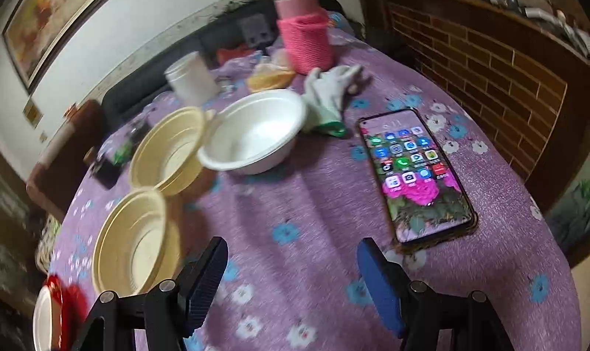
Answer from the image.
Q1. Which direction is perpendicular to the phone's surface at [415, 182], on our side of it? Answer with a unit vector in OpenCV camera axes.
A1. (-0.34, -0.60, -0.72)

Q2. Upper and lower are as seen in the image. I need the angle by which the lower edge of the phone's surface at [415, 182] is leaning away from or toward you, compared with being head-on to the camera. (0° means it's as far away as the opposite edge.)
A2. 36° toward

